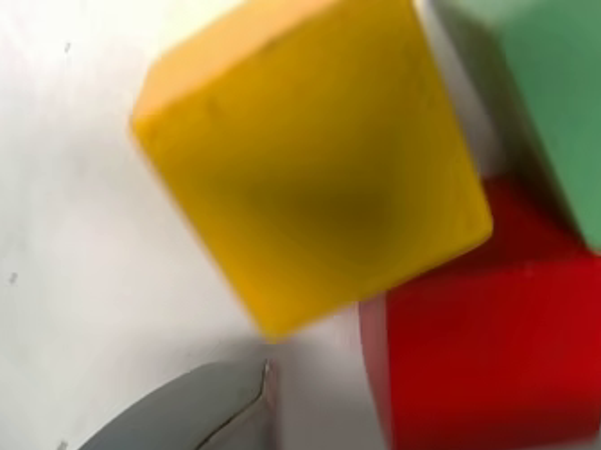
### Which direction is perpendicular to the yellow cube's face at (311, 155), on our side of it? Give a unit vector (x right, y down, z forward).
(0.07, 0.35, -0.93)

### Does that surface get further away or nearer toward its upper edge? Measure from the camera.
Nearer

